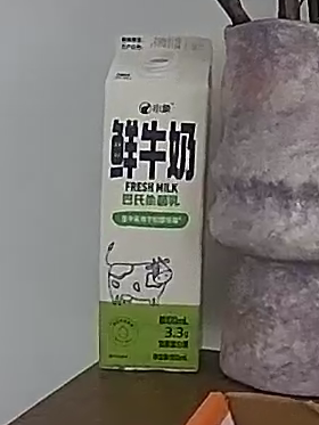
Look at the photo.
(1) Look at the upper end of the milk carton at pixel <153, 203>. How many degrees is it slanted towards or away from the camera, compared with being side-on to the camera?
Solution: Towards by 5 degrees
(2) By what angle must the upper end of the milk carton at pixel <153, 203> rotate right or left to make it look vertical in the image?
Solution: Turn it left by 2 degrees
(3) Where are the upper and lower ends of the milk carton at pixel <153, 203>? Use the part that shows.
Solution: <161, 35> and <150, 371>
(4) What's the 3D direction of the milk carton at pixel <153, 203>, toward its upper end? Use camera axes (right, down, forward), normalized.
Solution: x=0.03, y=-0.99, z=-0.10
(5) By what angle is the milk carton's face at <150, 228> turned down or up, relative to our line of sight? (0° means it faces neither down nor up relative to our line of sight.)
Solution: Down by 7 degrees
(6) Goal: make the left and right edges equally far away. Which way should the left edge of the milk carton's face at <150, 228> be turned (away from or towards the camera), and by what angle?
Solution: Turn it towards the camera by 7 degrees
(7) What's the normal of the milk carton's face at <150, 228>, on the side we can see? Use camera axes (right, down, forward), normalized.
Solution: x=-0.12, y=0.10, z=-0.99
